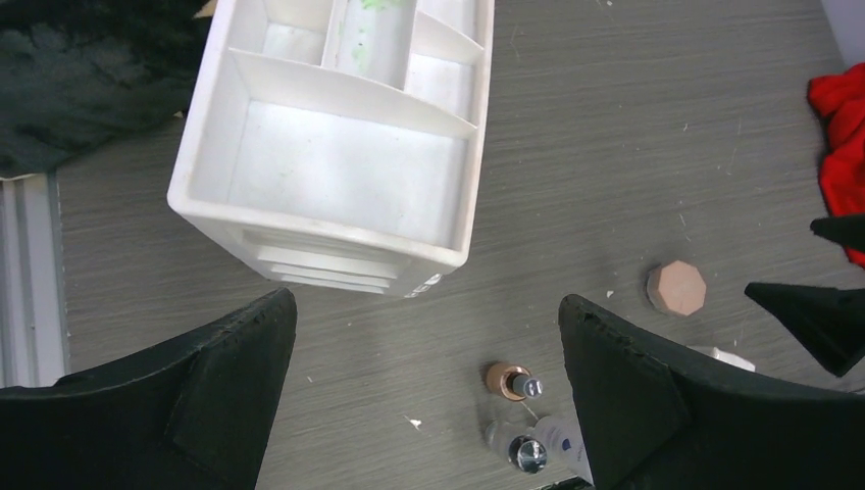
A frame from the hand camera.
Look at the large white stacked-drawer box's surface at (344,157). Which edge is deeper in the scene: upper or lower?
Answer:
upper
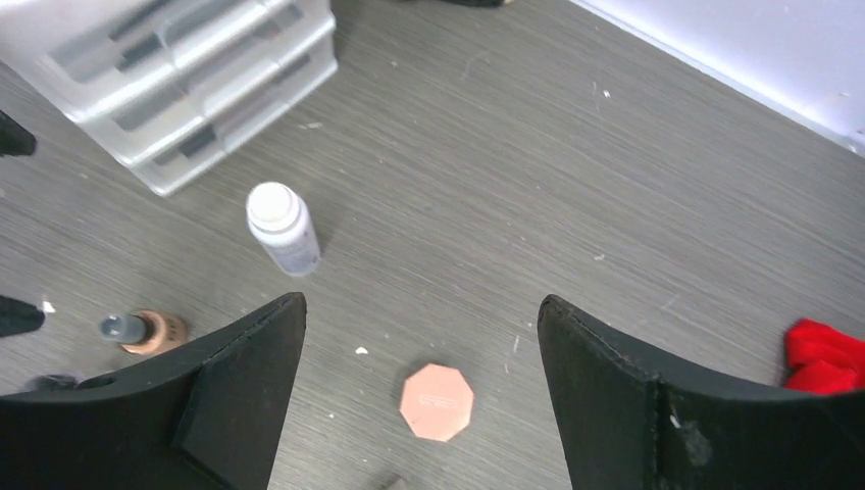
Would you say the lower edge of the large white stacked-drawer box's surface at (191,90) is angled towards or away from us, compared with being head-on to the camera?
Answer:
away
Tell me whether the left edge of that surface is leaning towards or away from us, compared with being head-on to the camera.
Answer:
towards
